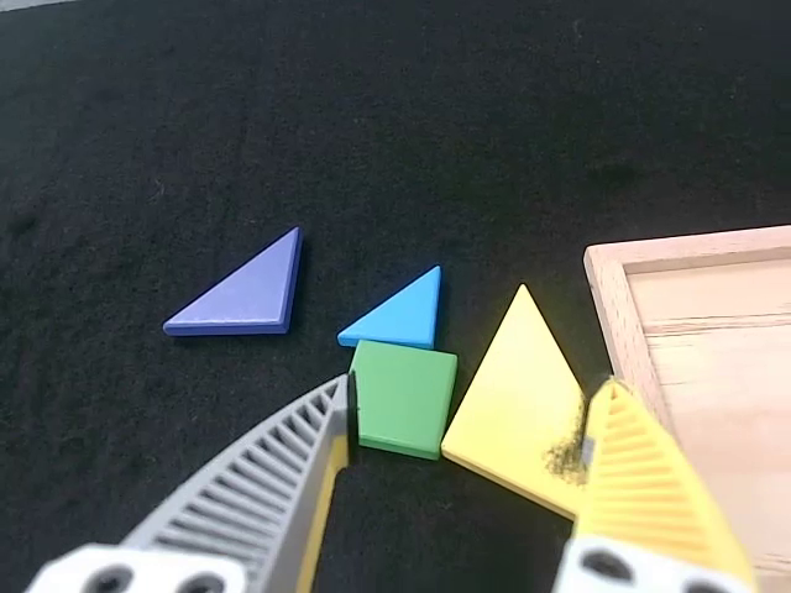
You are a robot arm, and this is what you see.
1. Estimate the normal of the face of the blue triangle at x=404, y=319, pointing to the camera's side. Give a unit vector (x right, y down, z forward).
(-0.10, -0.53, -0.84)
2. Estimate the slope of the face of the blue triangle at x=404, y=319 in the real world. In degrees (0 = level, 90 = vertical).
2 degrees.
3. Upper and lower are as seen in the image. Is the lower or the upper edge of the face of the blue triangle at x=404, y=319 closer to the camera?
Lower.
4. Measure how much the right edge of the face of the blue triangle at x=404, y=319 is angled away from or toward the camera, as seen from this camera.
Toward by 6 degrees.
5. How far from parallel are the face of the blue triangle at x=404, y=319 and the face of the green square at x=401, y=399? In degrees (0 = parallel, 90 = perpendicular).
1 degree.
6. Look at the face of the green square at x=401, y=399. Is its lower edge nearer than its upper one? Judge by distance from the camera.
Yes.
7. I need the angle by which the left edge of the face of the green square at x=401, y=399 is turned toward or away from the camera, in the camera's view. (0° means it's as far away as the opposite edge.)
Away by 5 degrees.
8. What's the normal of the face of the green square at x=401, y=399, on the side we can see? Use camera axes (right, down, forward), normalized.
(-0.09, -0.51, -0.86)
